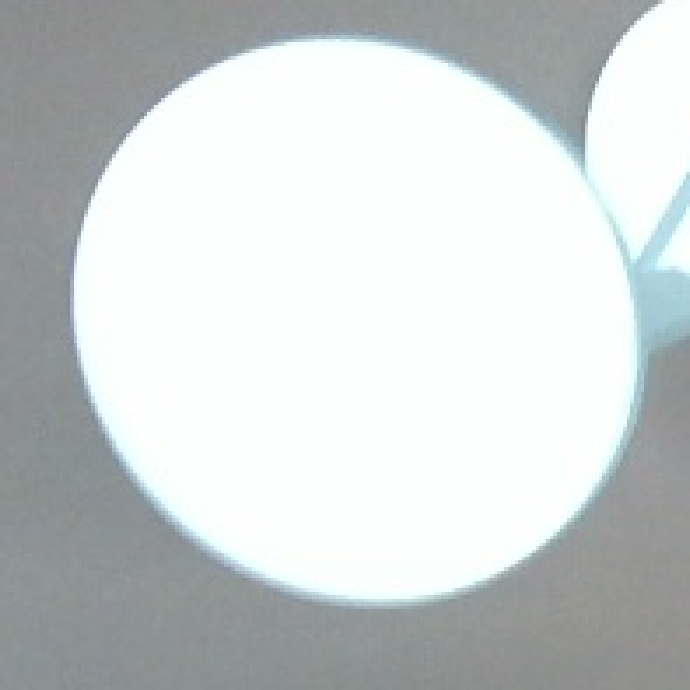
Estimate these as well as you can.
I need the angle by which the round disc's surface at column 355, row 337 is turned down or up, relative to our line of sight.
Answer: 1 degree up
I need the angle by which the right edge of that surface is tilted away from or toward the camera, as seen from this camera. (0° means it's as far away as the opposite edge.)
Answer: 27 degrees toward the camera
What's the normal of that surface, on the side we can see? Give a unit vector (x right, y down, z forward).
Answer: x=-0.46, y=0.00, z=-0.89
